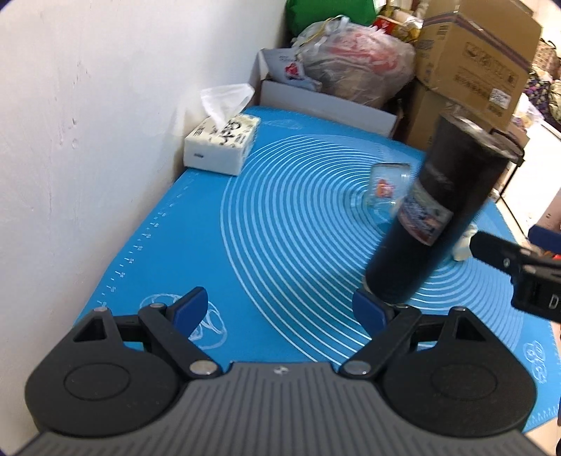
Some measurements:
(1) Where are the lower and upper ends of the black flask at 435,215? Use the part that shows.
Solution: 378,297 and 481,128
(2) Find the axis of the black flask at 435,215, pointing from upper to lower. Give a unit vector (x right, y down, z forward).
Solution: (-0.14, 0.72, 0.68)
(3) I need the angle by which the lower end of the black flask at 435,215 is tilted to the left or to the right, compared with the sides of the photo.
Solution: Left by 31°
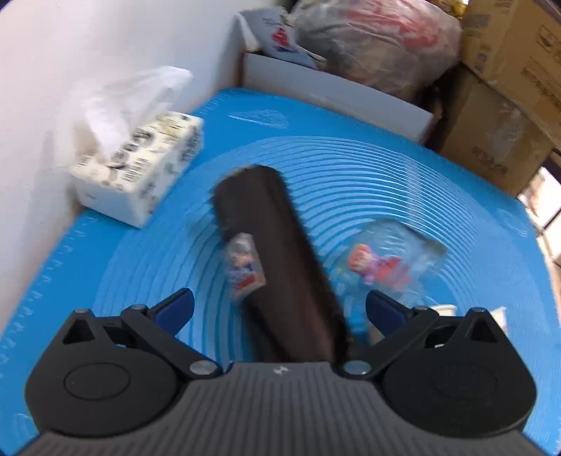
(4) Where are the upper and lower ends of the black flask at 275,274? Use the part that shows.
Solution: 234,171 and 318,375
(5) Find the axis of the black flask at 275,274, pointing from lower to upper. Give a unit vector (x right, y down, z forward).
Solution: (-0.36, -0.78, 0.51)
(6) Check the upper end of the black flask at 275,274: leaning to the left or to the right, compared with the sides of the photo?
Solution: Left
